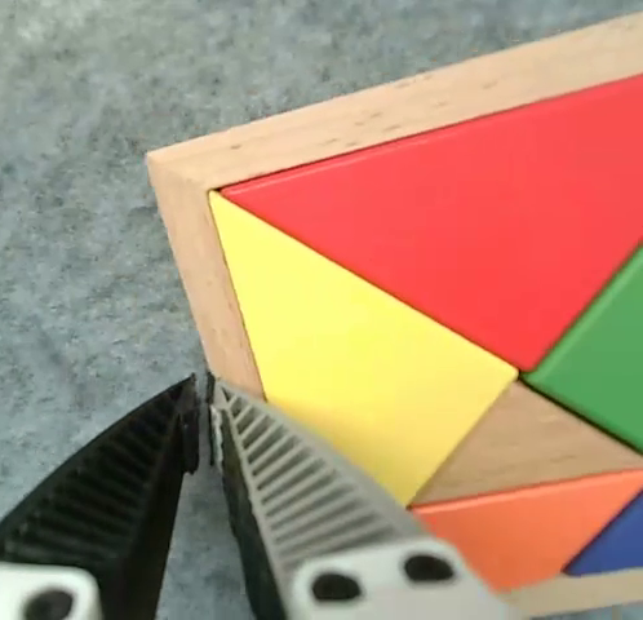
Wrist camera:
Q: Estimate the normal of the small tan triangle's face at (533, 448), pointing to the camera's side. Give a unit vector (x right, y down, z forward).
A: [0.08, 0.32, -0.94]
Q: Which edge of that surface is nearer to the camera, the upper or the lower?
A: upper
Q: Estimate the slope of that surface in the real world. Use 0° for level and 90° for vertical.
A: 2 degrees
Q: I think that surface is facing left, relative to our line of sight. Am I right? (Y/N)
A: N
